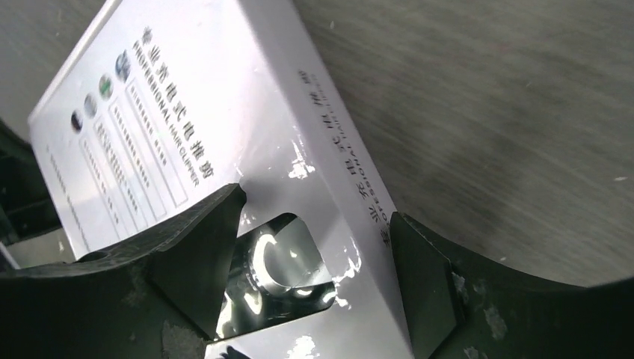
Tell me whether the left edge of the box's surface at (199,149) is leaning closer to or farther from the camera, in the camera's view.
Farther from the camera.

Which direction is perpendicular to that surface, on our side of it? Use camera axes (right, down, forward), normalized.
(-0.47, 0.11, -0.88)

